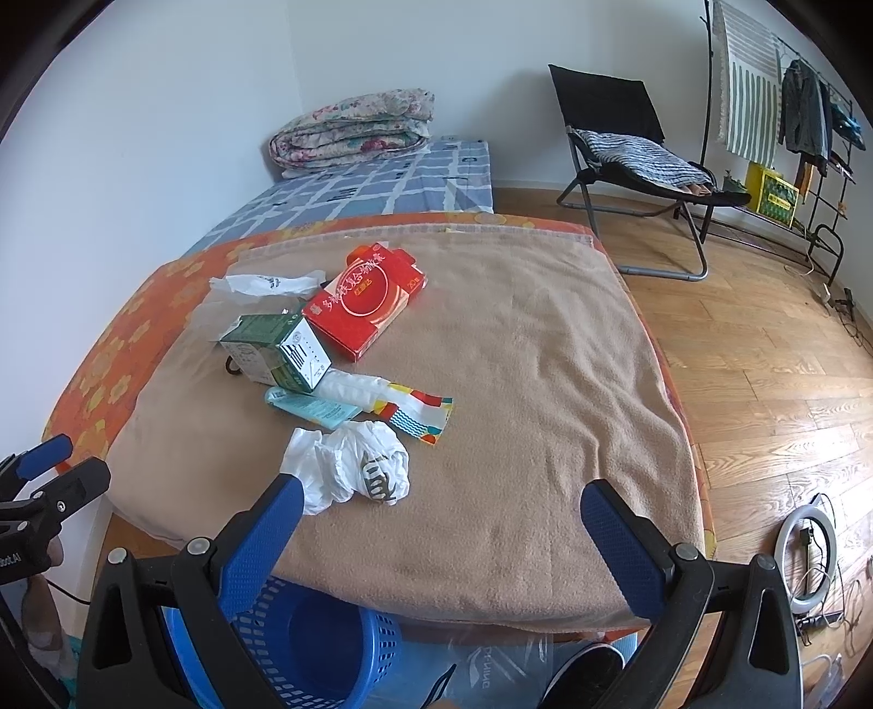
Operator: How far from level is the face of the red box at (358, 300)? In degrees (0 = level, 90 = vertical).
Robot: 29 degrees.
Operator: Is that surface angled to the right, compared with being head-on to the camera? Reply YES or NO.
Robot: YES
